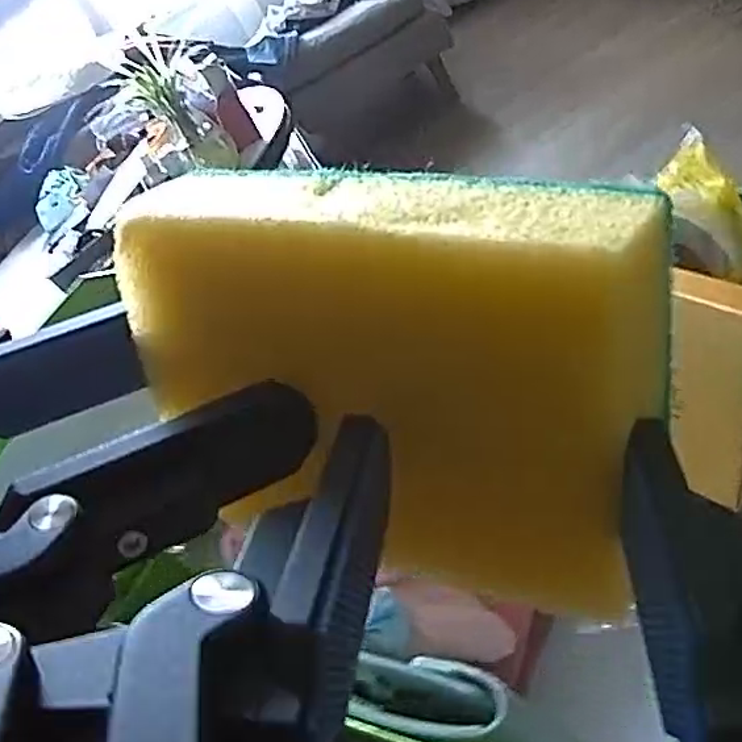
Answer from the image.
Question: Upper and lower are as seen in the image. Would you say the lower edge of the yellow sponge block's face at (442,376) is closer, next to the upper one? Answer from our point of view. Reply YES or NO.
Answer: NO

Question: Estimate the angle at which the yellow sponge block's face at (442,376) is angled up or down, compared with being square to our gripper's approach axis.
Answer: down by 4 degrees

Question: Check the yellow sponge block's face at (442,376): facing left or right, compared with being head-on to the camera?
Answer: left

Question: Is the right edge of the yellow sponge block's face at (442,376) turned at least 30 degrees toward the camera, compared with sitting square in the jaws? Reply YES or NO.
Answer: NO

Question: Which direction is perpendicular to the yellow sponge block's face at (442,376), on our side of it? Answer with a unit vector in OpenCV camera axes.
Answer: (-0.47, 0.45, -0.76)

